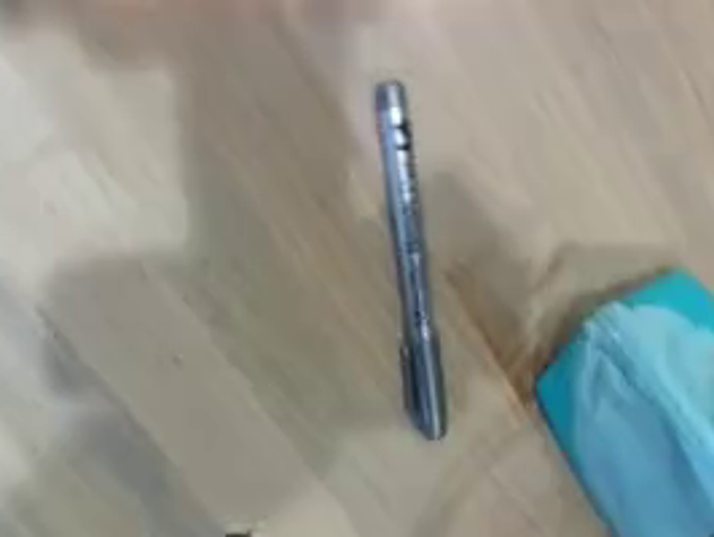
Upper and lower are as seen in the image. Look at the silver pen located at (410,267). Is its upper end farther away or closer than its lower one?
Closer.
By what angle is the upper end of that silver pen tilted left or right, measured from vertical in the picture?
Left by 7 deg.
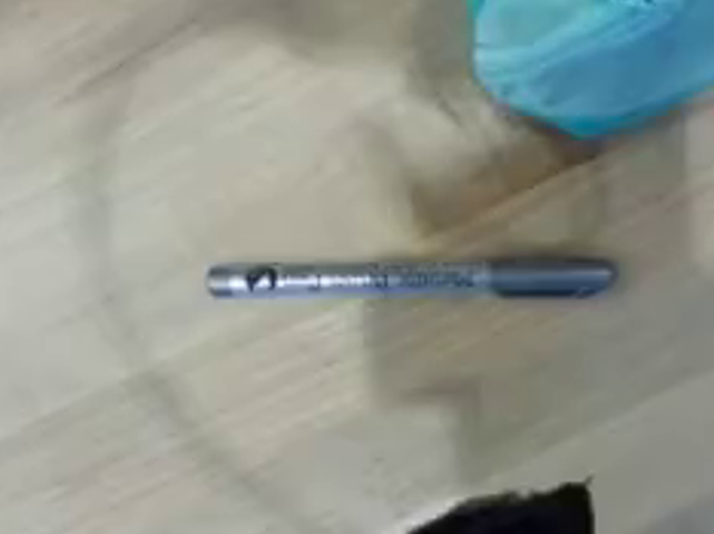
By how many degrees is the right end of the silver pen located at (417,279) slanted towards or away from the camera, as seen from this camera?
Towards by 6 deg.
